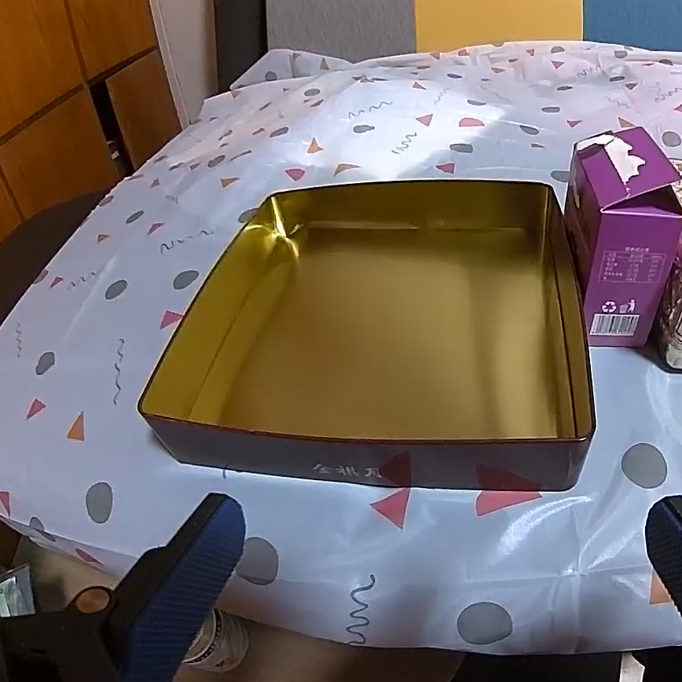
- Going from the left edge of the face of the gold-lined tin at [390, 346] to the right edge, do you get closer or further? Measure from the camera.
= closer
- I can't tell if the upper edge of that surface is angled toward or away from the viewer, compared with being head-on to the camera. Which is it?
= away
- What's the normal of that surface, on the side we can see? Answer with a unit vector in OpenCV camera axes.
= [-0.21, -0.70, -0.69]
